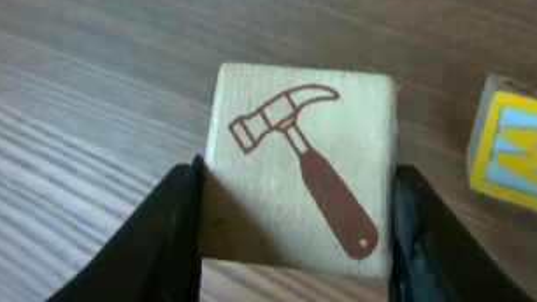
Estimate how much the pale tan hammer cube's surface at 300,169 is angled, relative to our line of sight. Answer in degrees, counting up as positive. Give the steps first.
Normal (right, down, forward): (-0.13, -0.12, -0.98)
Result: 5
